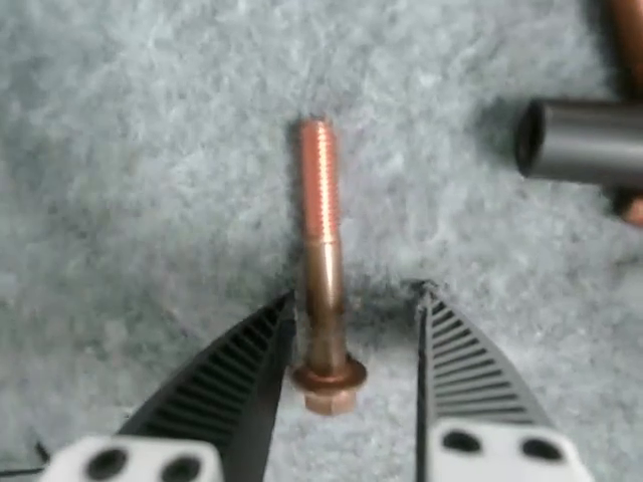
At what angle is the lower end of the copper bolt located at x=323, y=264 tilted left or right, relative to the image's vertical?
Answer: Right by 3 degrees.
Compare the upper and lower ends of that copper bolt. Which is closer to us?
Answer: Upper.
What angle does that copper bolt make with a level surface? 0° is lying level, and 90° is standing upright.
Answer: 7 degrees.
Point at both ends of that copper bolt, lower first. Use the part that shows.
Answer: x=331, y=414 and x=315, y=118
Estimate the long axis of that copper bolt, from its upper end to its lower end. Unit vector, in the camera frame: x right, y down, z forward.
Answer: (0.06, 0.99, 0.12)
